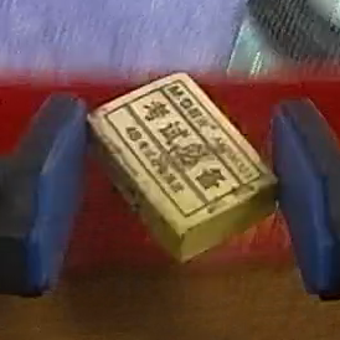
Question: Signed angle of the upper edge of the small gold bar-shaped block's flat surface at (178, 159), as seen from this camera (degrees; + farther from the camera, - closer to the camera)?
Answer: 34

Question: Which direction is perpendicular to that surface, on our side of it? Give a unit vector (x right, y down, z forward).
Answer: x=-0.11, y=-0.55, z=-0.83

